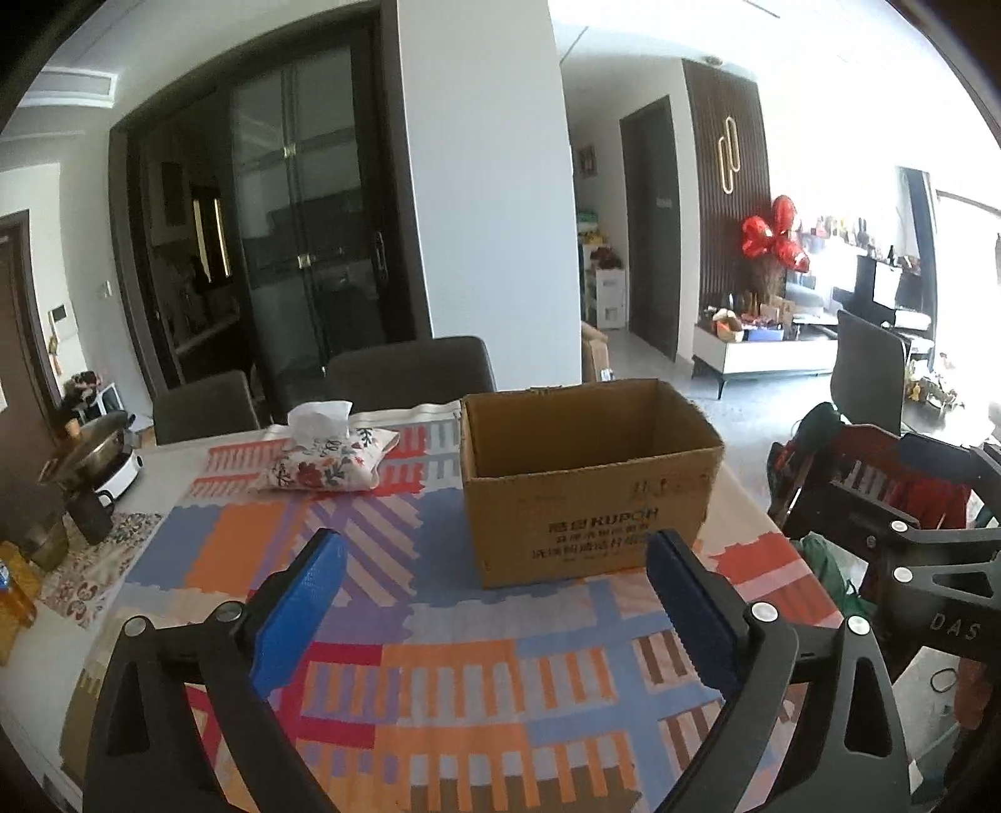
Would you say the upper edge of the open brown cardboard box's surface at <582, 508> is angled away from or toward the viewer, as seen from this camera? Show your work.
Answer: Normal (right, down, forward): (0.07, 0.48, -0.87)
Result: toward
